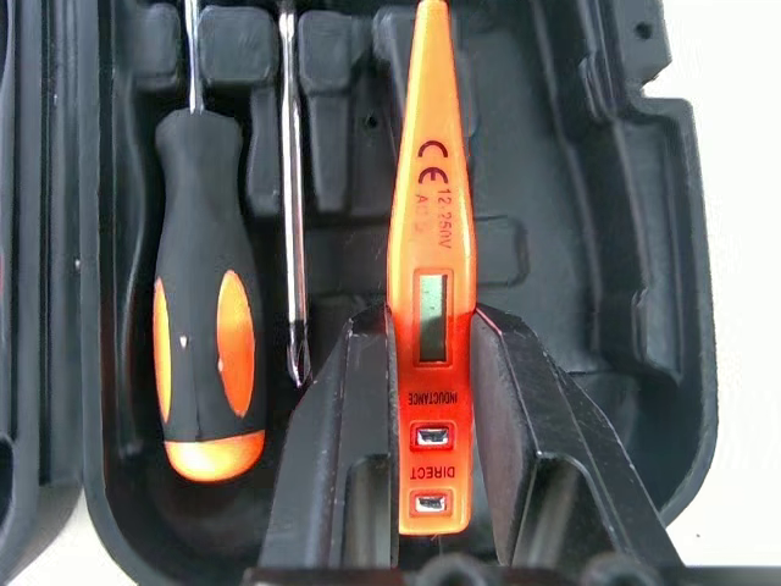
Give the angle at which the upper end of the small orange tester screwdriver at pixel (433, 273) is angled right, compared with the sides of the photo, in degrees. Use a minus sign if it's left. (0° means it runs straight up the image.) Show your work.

Ends: upper (432, 0); lower (433, 535)
Result: 0

